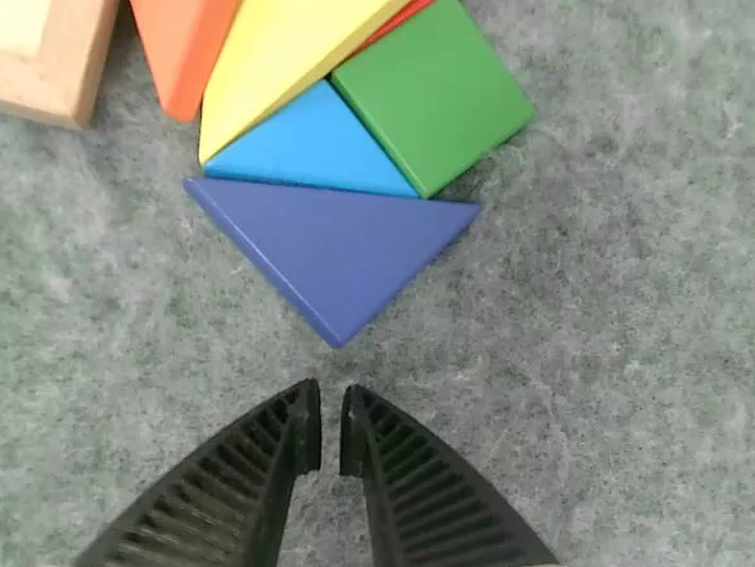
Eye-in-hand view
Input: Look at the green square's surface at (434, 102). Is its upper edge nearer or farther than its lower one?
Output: farther
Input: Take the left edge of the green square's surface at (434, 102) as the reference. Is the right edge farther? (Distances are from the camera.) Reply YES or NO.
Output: YES
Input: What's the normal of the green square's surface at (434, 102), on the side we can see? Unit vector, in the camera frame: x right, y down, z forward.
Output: [0.21, -0.09, -0.97]
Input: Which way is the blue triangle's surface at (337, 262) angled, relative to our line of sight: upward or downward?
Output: up
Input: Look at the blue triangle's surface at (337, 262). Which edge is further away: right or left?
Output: right
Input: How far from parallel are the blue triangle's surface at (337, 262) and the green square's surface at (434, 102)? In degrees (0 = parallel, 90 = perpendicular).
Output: 4°
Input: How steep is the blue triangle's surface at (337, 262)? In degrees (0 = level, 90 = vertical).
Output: 5°
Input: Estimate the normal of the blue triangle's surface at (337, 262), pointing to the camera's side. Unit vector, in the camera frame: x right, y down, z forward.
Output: [0.25, -0.16, -0.96]
